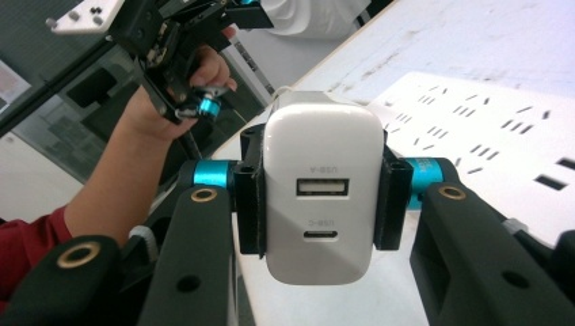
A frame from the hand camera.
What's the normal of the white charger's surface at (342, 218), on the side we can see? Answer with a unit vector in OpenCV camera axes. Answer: [-0.01, 0.28, -0.96]
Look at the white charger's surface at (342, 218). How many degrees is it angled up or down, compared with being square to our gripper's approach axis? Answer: 2 degrees up
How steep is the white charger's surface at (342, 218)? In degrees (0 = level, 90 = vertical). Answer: 75 degrees
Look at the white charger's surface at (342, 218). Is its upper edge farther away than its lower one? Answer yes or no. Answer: no
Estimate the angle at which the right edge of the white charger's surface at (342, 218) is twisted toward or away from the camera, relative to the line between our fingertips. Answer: 1 degree toward
